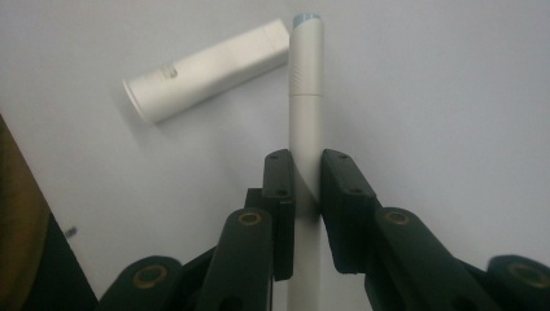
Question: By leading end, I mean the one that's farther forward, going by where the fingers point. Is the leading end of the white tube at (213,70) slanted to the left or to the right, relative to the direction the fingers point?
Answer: Right

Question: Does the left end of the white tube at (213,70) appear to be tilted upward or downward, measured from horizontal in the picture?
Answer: Down

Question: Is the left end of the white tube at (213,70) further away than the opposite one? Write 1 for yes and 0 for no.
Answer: 0

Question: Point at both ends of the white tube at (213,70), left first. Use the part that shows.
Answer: (135,107) and (288,35)

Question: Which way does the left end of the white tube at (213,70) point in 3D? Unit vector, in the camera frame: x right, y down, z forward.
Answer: x=-0.85, y=0.48, z=-0.22

